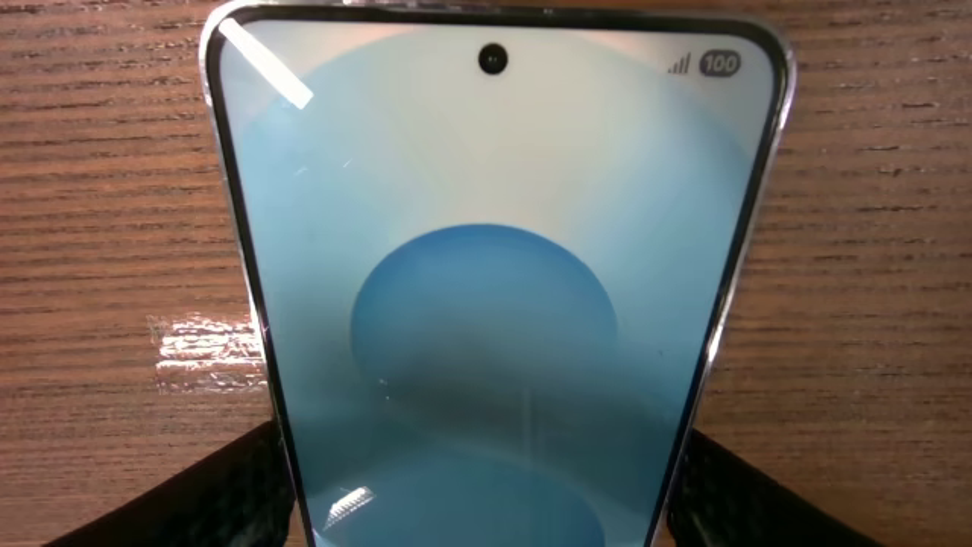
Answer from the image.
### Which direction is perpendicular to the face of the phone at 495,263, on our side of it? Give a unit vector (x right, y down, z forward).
[-0.02, 0.44, -0.90]

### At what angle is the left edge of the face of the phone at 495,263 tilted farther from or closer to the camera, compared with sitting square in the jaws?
1 deg farther from the camera

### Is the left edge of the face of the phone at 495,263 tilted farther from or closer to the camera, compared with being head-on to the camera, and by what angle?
0 deg

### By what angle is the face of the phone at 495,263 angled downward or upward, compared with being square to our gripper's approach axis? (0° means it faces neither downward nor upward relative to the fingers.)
0 deg

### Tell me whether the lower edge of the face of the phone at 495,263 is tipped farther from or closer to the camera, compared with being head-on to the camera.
Farther from the camera

